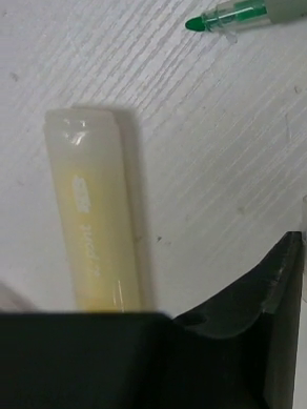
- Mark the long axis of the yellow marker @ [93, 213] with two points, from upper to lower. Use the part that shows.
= [79, 108] and [108, 317]
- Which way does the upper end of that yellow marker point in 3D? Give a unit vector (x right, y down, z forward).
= (-0.08, -0.94, -0.34)
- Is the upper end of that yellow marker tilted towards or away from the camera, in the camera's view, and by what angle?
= towards the camera by 22 degrees
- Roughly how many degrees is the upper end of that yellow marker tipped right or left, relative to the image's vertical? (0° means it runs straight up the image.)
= left by 8 degrees
